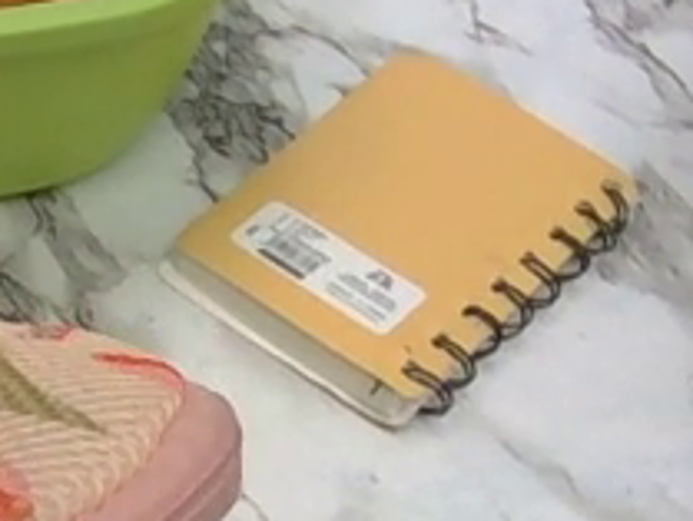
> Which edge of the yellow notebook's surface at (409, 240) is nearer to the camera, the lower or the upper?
The lower edge.
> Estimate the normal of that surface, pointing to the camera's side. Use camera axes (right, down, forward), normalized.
[0.15, -0.68, -0.72]
